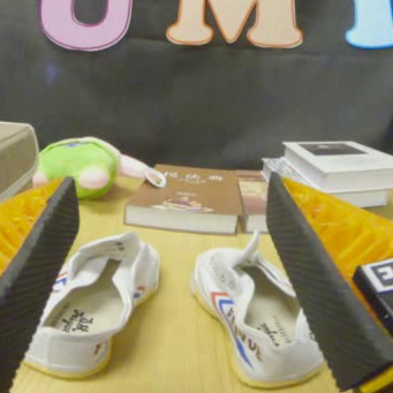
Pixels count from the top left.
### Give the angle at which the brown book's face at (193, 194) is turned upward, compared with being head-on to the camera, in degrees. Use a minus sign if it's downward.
68

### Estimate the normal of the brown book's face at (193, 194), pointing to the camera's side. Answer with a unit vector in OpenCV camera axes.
x=0.08, y=-0.92, z=-0.38

